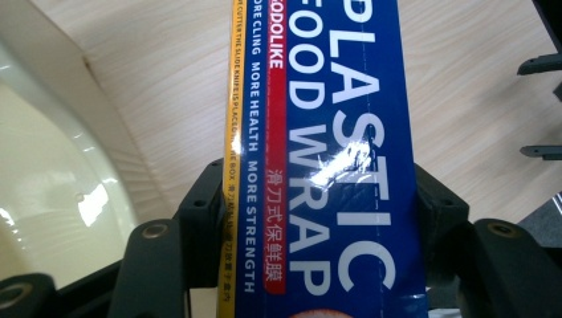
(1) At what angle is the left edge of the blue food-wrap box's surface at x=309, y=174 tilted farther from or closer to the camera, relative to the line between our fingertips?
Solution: 2° closer
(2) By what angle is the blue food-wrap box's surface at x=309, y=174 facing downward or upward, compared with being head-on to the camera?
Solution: 13° up
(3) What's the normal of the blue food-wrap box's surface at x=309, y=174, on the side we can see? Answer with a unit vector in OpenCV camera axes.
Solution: x=0.04, y=-0.27, z=-0.96
